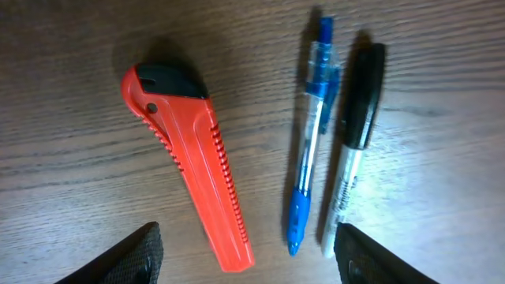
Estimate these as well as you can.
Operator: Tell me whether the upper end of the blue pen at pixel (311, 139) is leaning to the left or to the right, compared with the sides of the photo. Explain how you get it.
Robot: Ends: upper (334, 17); lower (289, 255)
Result: to the right
